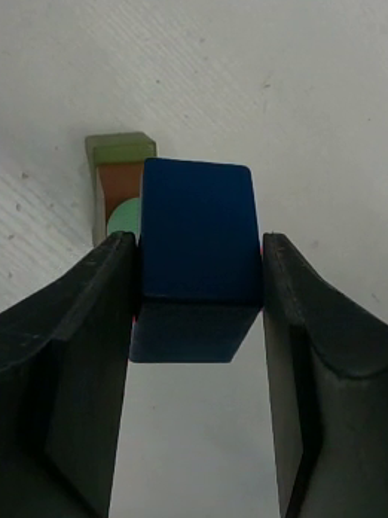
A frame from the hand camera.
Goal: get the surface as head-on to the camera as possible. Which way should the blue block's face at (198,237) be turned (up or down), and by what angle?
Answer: turn it 30° down
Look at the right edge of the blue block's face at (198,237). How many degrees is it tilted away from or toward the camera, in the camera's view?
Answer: 9° away from the camera
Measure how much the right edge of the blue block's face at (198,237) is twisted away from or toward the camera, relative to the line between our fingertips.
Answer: 9° away from the camera
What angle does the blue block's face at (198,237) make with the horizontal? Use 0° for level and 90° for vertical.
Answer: 49°
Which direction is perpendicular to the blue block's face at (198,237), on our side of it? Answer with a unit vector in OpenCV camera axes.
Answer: (0.13, -0.46, -0.88)
